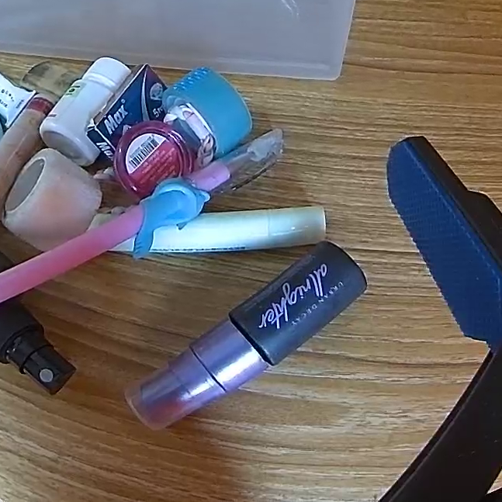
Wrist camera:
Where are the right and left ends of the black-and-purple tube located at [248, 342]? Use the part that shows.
[351, 257] and [136, 415]

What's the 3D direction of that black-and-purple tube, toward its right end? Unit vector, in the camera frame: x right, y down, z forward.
[0.77, -0.63, 0.12]

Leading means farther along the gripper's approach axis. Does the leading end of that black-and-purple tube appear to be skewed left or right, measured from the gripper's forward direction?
Right.

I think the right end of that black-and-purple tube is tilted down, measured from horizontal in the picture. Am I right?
No.

